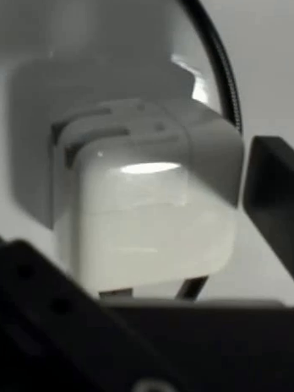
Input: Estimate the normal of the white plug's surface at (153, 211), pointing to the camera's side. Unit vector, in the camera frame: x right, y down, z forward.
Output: (0.34, 0.49, -0.80)
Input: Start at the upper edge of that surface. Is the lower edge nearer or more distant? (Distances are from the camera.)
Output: More distant
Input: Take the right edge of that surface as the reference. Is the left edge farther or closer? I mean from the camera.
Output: Closer
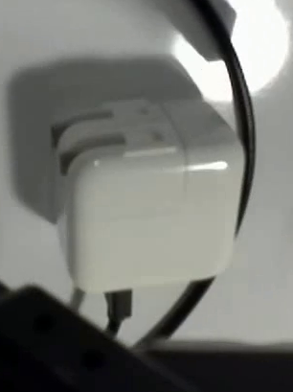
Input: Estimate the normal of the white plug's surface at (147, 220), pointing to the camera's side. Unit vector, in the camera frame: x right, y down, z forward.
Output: (0.25, 0.57, -0.79)
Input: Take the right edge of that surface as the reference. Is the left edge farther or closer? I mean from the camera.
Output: Closer
